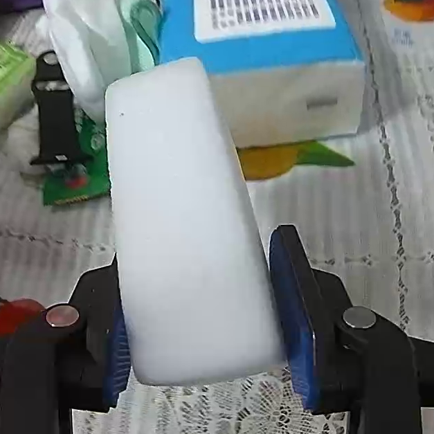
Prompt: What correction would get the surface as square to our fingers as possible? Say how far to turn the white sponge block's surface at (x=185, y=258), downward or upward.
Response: Turn it down by 44°.

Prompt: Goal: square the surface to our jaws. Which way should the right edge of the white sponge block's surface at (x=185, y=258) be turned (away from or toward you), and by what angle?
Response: Turn it away from me by 11°.

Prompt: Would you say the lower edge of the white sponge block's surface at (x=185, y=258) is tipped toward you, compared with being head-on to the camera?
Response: Yes.

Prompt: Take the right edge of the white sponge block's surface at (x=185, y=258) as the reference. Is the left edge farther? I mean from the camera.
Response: Yes.

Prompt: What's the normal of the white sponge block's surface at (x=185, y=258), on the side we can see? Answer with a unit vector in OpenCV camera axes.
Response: [-0.17, -0.29, -0.94]

